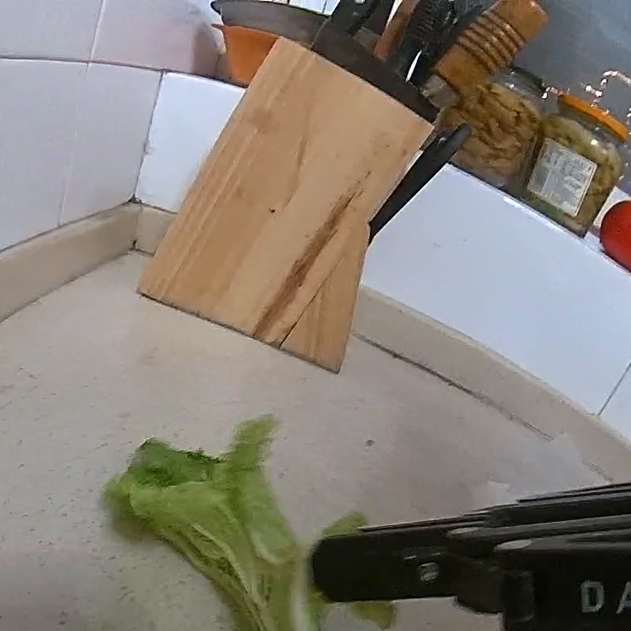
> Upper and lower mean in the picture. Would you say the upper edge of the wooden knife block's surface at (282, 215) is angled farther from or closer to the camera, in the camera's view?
Closer.
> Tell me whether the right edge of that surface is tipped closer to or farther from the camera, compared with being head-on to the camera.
Closer.
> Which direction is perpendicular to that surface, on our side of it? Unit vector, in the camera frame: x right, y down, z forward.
(-0.12, 0.31, -0.94)
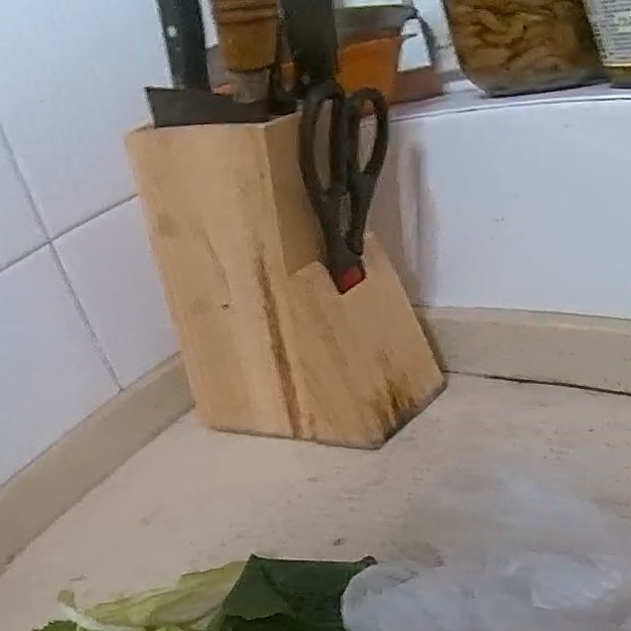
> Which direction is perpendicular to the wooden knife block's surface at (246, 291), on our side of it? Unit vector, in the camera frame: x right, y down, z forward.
(-0.61, 0.43, -0.66)
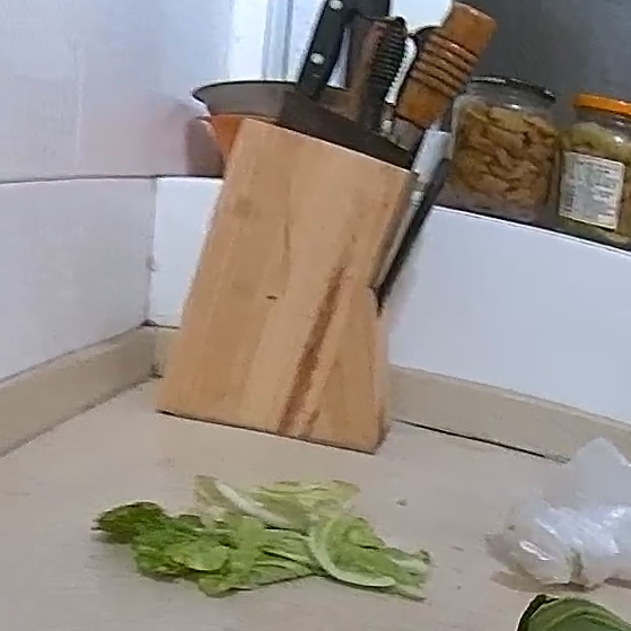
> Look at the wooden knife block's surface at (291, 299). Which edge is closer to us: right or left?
Right.
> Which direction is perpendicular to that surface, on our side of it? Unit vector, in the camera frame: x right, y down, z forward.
(-0.21, 0.14, -0.97)
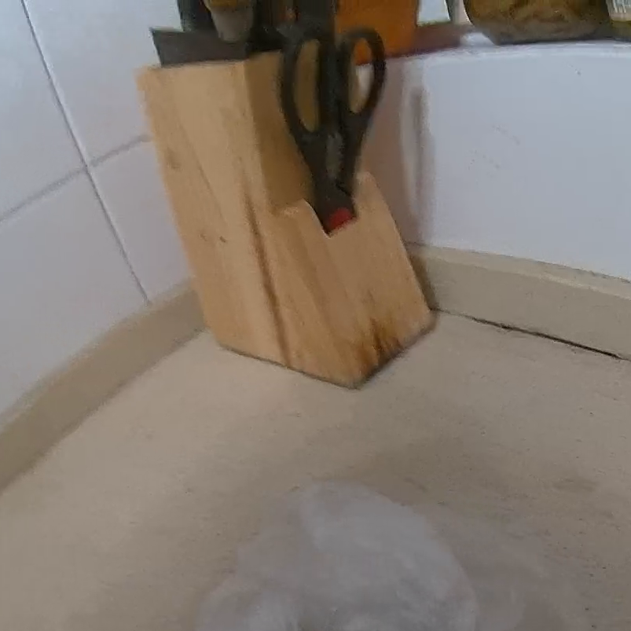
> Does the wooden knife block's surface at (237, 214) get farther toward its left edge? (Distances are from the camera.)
Yep.
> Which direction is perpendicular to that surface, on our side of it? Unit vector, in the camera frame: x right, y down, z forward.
(-0.70, 0.49, -0.52)
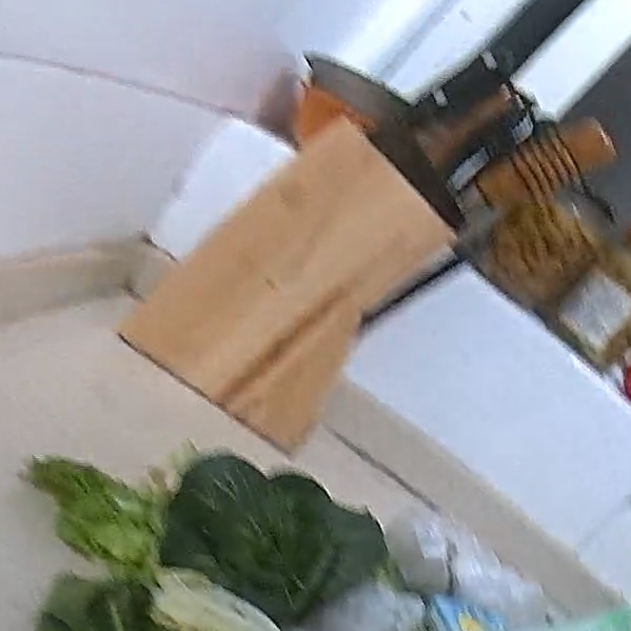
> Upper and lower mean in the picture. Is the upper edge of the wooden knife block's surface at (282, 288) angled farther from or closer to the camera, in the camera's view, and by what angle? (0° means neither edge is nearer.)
Closer by 7°.
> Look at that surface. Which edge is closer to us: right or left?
Right.
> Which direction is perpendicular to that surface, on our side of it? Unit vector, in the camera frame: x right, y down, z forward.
(-0.20, 0.14, -0.97)
